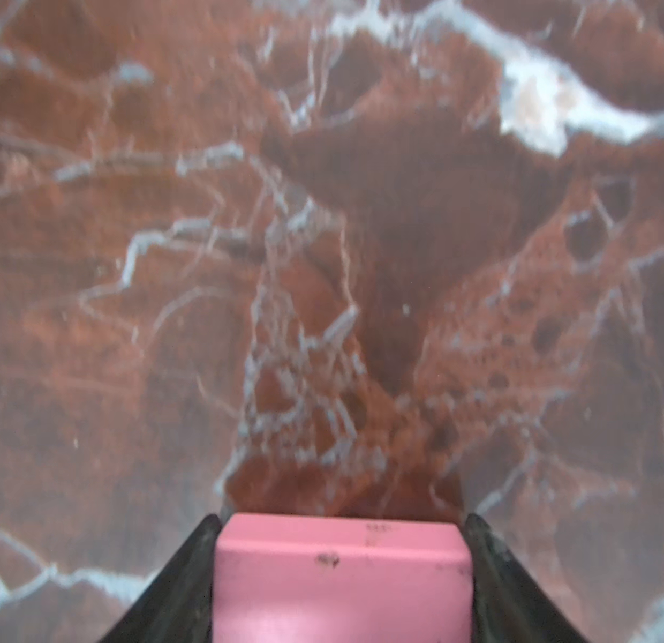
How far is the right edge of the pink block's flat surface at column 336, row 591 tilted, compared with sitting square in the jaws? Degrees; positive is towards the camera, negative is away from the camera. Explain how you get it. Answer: Normal (right, down, forward): (-0.01, -0.05, -1.00)
Line between the fingertips: (1.00, 0.00, 0.00)
Result: 0
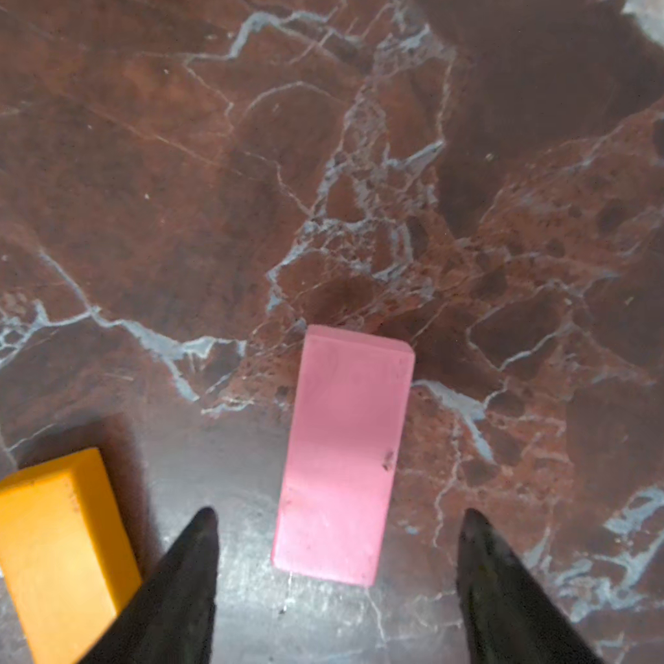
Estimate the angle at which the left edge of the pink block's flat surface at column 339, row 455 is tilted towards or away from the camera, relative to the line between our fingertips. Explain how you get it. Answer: Normal (right, down, forward): (-0.05, 0.21, -0.98)
Line between the fingertips: (1.00, 0.00, 0.01)
Result: away from the camera by 3°
